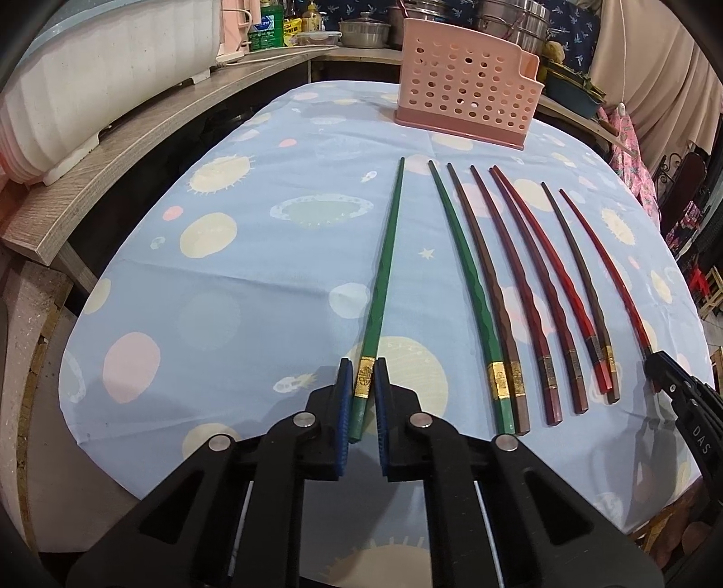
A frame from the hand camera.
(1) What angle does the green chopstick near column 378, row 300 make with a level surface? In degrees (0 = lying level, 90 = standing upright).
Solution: 0 degrees
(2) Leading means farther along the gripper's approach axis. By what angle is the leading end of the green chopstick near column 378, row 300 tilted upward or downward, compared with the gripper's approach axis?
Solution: Upward by 40 degrees
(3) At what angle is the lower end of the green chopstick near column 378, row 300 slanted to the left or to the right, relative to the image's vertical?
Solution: To the left by 10 degrees
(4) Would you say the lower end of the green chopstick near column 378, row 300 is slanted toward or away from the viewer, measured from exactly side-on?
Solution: Toward the viewer
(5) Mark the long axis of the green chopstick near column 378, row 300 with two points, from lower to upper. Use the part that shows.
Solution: column 351, row 442 and column 402, row 157
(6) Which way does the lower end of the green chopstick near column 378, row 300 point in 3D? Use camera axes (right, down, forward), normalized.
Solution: (-0.18, 0.81, -0.56)
